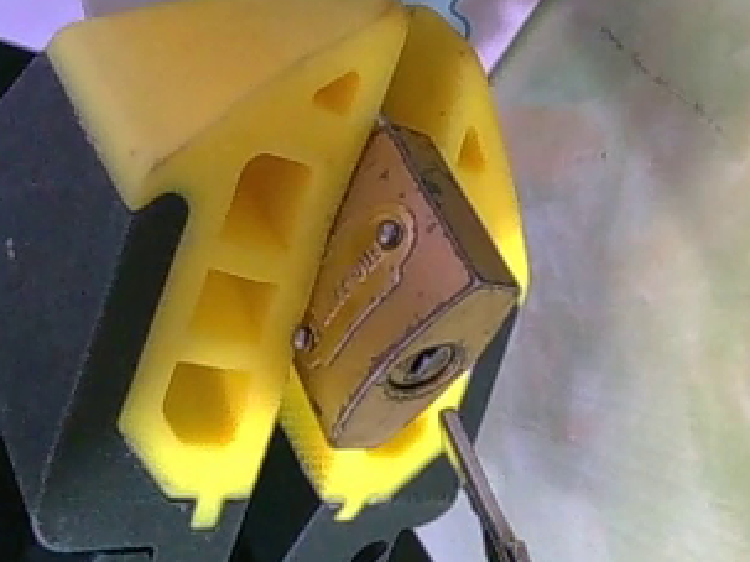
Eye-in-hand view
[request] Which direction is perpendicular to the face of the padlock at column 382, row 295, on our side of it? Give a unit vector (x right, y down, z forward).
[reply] (-0.69, -0.12, -0.71)
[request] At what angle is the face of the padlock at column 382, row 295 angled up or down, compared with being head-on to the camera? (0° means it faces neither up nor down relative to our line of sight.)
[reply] 9 degrees up.
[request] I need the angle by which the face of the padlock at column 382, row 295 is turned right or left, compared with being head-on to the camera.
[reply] 44 degrees left.
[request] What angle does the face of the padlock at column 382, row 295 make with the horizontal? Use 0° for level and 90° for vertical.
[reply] 37 degrees.
